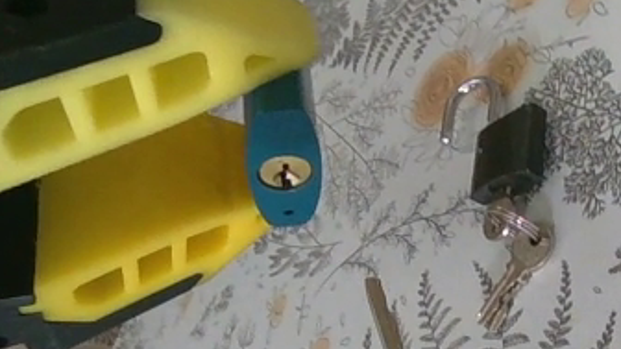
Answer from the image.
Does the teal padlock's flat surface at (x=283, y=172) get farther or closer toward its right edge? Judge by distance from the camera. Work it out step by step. Normal (right, down, forward): (0.12, 0.76, -0.64)
Result: farther
